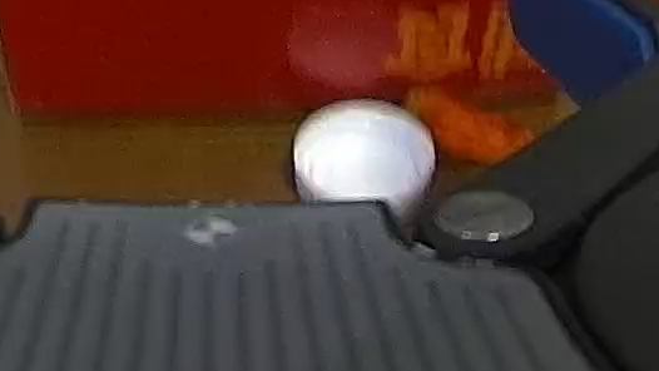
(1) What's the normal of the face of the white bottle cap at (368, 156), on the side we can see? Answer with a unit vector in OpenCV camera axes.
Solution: (0.07, -0.62, -0.78)
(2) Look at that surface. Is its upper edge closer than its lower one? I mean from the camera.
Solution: no
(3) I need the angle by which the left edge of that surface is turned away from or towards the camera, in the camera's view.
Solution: towards the camera by 7 deg
